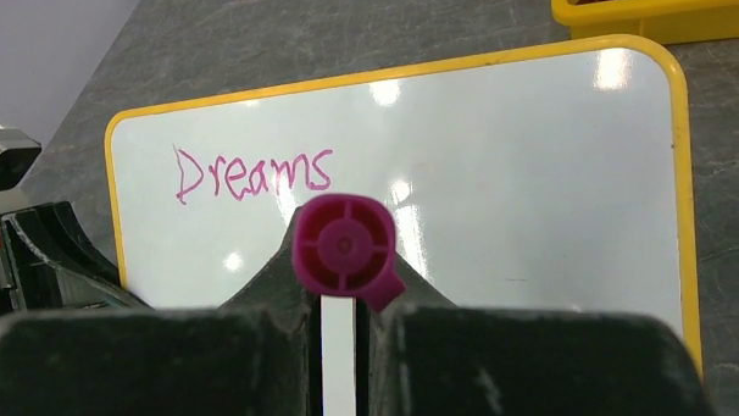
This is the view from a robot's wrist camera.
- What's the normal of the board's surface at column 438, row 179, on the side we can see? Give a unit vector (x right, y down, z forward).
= x=-0.40, y=0.16, z=-0.90
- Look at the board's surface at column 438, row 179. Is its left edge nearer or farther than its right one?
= Farther
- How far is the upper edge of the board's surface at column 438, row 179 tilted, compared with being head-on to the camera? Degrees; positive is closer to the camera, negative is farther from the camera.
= 6
